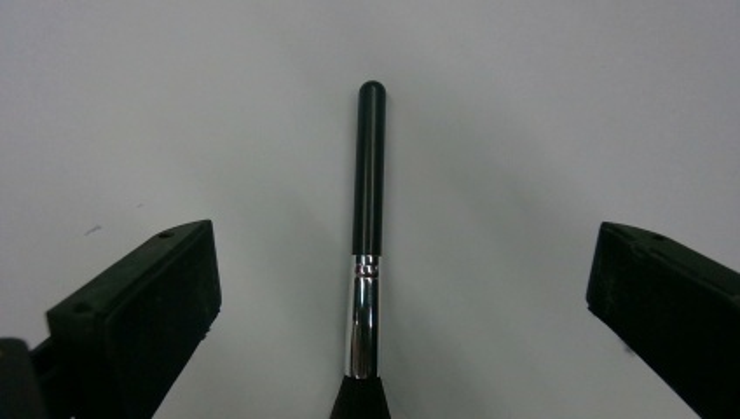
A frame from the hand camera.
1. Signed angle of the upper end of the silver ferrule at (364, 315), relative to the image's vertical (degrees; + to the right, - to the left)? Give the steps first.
Ends: upper (367, 256); lower (360, 378)
Result: 3
